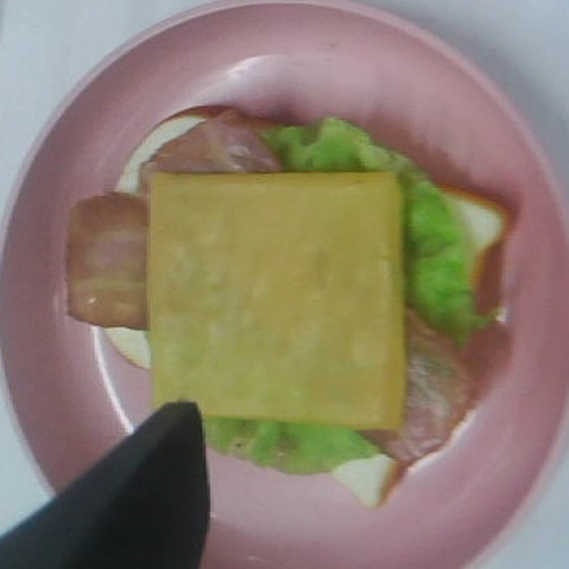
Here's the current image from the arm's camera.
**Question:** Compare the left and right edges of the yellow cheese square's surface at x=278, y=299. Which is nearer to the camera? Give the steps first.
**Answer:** Normal (right, down, forward): x=-0.40, y=0.17, z=-0.90
Result: Right.

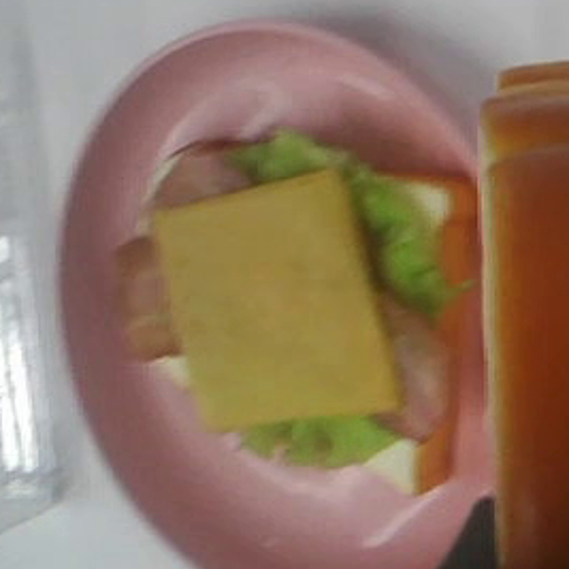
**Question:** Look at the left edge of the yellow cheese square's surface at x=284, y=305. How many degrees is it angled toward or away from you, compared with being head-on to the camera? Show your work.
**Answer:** Normal (right, down, forward): x=-0.67, y=0.15, z=-0.72
Result: Away by 43°.

